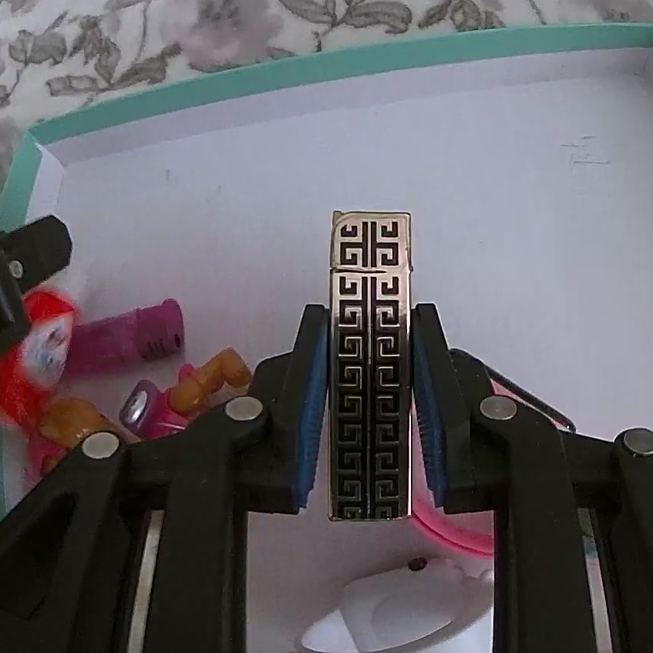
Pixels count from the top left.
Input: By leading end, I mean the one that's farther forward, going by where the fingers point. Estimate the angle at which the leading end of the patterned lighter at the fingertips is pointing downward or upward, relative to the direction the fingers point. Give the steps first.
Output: Ends: upper (x=371, y=212); lower (x=370, y=519)
Axis, lower to upper (right, down, forward): [0.02, -1.00, 0.07]
Fingers: [0.07, -0.51, 0.86]
Result: up by 55 degrees
